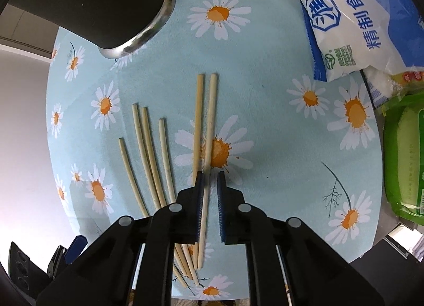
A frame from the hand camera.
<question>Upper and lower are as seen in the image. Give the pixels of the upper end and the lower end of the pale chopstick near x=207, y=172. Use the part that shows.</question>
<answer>x=214, y=73 and x=200, y=269</answer>
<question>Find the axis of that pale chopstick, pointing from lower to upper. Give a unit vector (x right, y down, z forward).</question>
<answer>[0.07, -0.99, -0.12]</answer>
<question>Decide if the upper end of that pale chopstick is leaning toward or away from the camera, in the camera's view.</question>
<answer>toward</answer>
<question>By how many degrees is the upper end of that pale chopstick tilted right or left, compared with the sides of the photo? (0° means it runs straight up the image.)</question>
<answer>4 deg right</answer>
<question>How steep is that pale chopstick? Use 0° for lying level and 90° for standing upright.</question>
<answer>0 deg</answer>
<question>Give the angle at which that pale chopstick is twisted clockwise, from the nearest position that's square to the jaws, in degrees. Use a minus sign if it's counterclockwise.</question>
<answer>4</answer>
